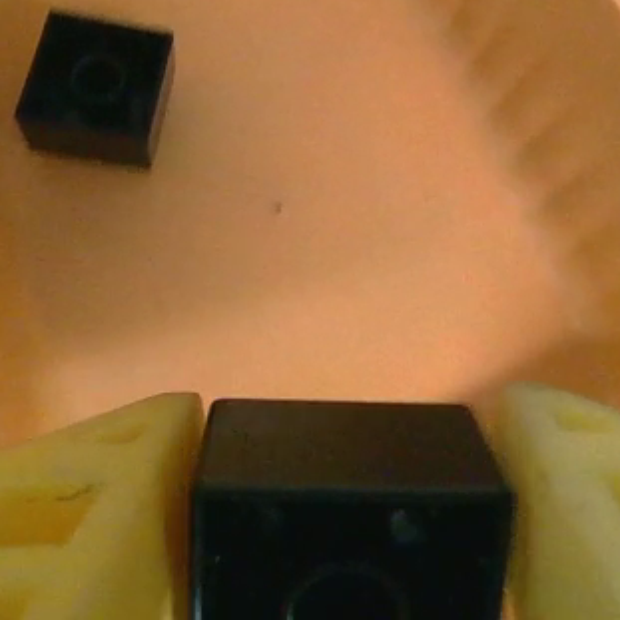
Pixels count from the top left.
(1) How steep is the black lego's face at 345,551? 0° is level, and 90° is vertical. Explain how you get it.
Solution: Normal (right, down, forward): [0.00, 0.39, -0.92]
Up: [0.18, -0.21, -0.96]
Result: 36 degrees
